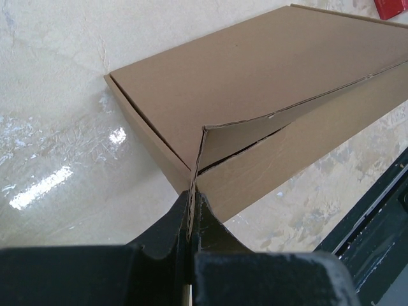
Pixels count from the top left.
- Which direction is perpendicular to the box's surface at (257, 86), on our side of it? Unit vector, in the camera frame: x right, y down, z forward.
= (-0.17, -0.74, -0.65)
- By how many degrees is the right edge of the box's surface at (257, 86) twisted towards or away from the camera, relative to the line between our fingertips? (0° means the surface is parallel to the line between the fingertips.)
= 10 degrees towards the camera
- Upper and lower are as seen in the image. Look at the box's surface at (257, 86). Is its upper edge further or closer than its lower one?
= further
